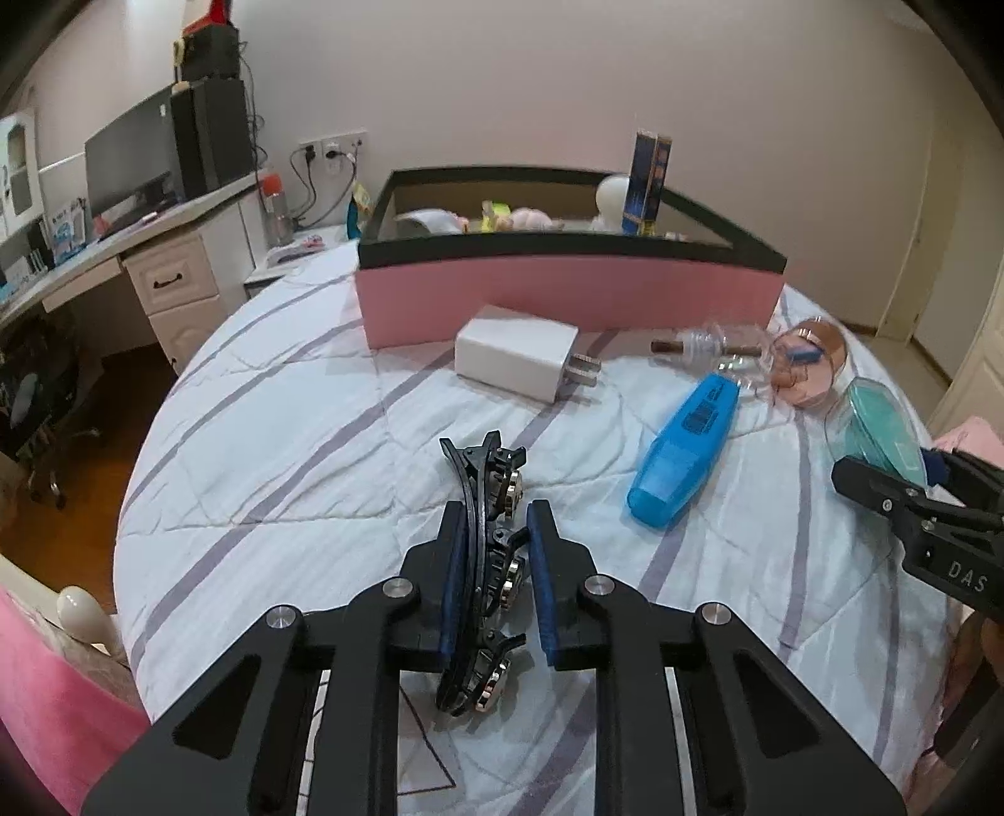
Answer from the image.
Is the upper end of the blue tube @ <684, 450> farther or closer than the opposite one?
Farther.

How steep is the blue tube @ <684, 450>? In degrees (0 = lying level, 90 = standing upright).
1°.

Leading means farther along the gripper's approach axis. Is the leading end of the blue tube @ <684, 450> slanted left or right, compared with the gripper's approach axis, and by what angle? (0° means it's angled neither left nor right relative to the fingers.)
45° right.

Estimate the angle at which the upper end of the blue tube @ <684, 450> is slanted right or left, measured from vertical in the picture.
29° right.

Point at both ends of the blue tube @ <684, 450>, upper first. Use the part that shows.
<722, 375> and <641, 522>

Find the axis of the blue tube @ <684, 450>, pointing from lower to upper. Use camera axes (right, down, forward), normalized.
[0.65, -0.49, 0.58]

